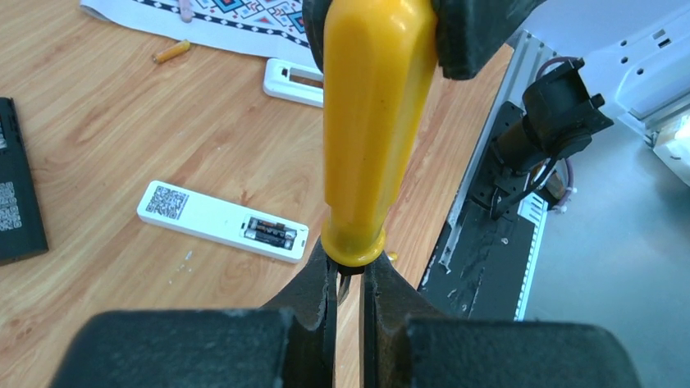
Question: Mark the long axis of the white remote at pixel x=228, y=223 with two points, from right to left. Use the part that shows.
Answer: x=305, y=247 and x=142, y=196

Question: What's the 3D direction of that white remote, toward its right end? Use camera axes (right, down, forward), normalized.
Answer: (0.92, 0.33, 0.20)

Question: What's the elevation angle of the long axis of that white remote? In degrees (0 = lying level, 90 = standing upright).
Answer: 2°

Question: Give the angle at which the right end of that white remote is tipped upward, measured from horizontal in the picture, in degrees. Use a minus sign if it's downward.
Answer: -17

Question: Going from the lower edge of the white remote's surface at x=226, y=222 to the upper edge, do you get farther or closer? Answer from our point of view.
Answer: farther

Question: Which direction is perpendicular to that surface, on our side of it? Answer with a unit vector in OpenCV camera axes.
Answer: (0.32, -0.39, -0.87)

